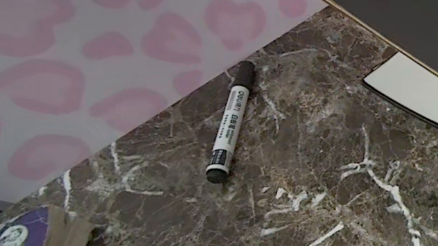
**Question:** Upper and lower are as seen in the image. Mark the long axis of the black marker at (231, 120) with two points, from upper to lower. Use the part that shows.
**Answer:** (249, 60) and (213, 182)

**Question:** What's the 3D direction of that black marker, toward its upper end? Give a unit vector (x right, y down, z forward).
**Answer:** (0.19, -0.73, 0.65)

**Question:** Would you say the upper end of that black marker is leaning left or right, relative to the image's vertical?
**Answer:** right

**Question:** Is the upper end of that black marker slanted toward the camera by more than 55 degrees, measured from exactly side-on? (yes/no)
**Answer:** no

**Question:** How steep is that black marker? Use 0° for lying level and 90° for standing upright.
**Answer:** 2 degrees

